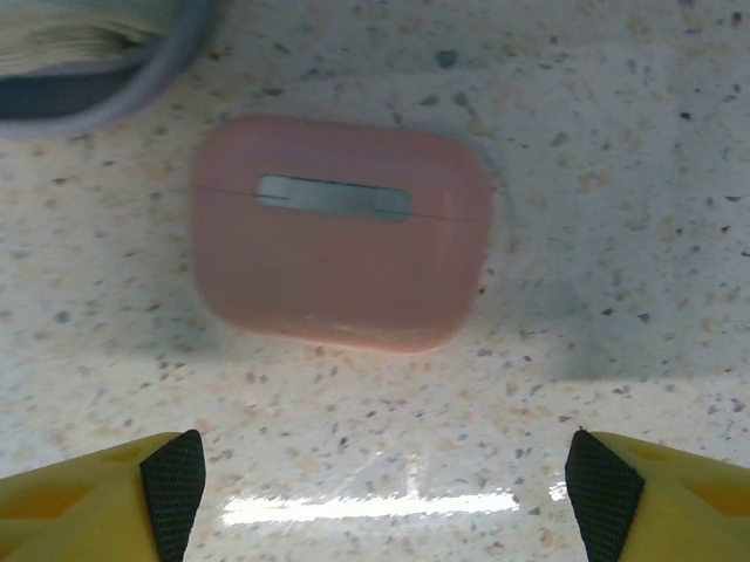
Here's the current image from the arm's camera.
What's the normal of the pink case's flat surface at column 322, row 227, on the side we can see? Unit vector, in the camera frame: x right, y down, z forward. (-0.13, 0.11, -0.98)
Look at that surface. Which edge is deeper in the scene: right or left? The left edge.
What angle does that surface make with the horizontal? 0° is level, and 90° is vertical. 6°.
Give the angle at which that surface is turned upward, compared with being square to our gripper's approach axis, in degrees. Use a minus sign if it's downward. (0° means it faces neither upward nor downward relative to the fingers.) 19
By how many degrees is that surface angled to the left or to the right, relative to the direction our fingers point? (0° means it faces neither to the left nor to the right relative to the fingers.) To the left by 7°.
